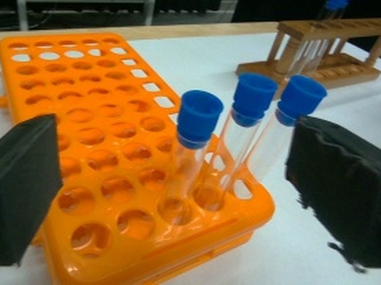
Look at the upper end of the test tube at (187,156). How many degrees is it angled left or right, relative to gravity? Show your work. Ends: upper (204,91); lower (169,223)
Axis, lower to upper (right, down, forward): (0.17, -0.66, -0.73)
Up: (0.24, -0.73, -0.64)
Result: left by 2 deg
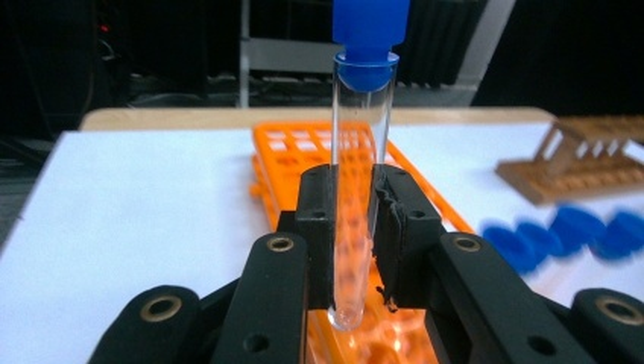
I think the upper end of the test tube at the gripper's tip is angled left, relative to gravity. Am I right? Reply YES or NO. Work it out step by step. Ends: upper (368,53); lower (346,330)
Axis, lower to upper (right, down, forward): (0.02, -0.90, -0.43)
Up: (0.15, -0.80, -0.58)
Result: YES
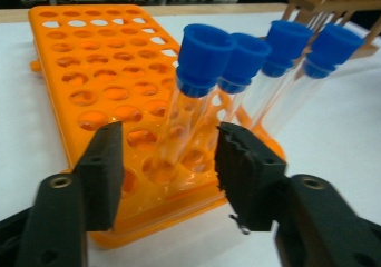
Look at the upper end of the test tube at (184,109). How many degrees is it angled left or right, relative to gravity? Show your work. Ends: upper (213,27); lower (158,184)
Axis, lower to upper (right, down, forward): (0.25, -0.58, -0.78)
Up: (0.26, -0.68, -0.69)
Result: right by 1 deg
